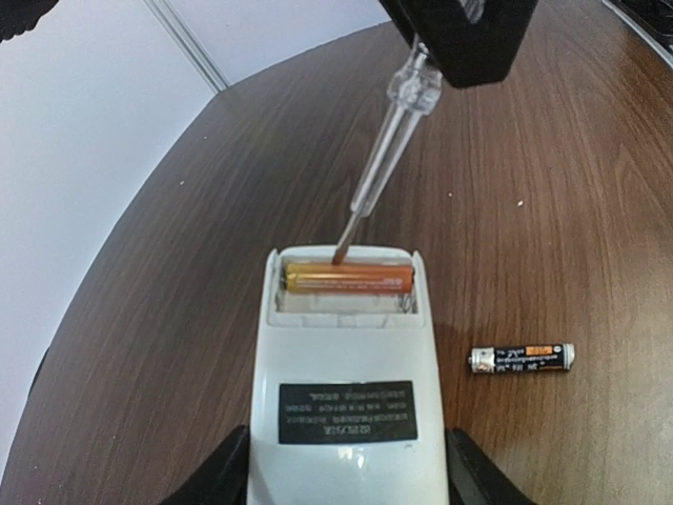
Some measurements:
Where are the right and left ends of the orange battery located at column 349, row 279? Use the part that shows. column 412, row 281 and column 285, row 277
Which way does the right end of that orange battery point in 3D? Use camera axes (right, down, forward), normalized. x=1.00, y=0.03, z=0.01
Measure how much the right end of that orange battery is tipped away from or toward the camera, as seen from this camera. Away from the camera by 3 degrees
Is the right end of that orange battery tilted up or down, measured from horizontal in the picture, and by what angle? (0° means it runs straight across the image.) Down by 2 degrees
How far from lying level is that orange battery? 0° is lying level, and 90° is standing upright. 28 degrees
